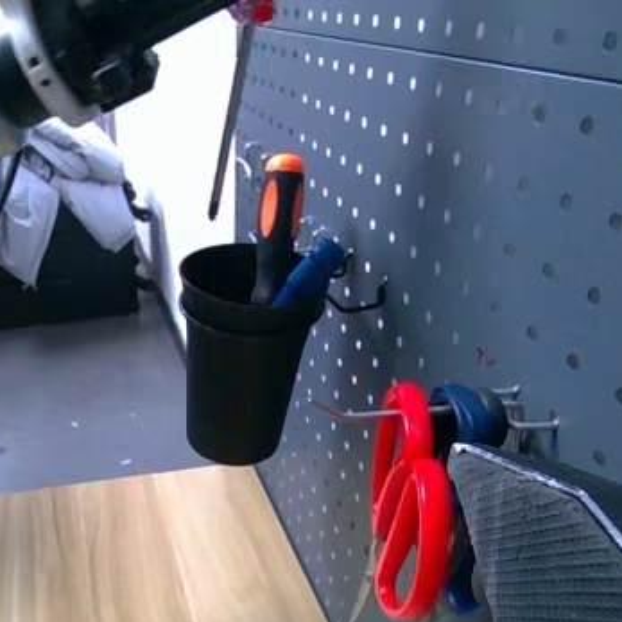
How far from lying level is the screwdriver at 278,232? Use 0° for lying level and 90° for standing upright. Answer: 64°
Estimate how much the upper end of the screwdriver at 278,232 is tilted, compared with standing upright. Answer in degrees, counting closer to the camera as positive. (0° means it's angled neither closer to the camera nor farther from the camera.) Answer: -25
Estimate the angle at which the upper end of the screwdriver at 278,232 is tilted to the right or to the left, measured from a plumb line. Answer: 9° right
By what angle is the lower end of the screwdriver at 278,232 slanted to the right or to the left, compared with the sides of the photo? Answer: 9° left
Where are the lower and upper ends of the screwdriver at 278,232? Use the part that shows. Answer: 267,305 and 291,154
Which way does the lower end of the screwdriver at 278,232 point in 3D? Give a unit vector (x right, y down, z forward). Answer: [-0.15, 0.99, -0.04]
